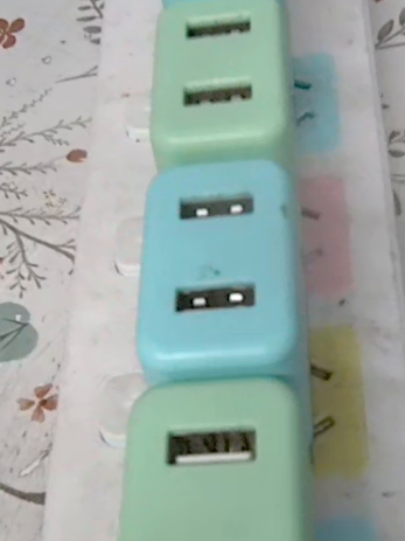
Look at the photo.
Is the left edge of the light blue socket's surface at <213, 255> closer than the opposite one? no
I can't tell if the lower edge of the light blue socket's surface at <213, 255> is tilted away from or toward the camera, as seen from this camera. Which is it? toward the camera
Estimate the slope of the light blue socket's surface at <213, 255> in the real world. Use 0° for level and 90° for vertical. 1°
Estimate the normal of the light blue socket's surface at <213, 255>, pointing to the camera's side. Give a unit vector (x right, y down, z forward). [-0.15, -0.63, -0.76]
